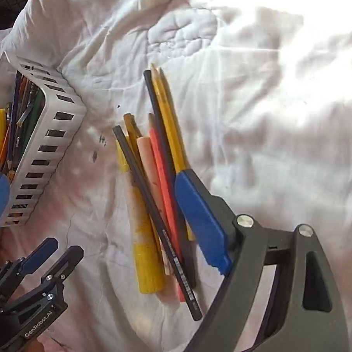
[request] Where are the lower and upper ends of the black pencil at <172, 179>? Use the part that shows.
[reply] <190, 288> and <145, 70>
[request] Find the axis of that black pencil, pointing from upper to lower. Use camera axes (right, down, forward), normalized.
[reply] [0.23, 0.97, 0.01]
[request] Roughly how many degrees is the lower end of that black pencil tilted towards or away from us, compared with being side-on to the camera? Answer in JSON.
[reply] {"direction": "away", "degrees": 2}
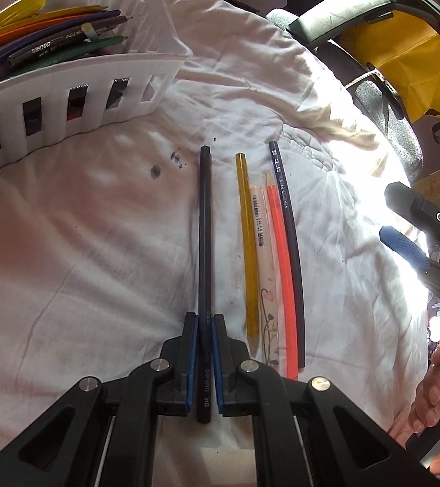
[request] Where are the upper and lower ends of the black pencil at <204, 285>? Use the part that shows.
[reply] <204, 145> and <204, 423>
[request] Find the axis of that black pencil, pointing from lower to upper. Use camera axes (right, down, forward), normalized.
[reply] [-0.02, -0.92, 0.38]
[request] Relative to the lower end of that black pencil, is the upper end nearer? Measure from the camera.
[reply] No.
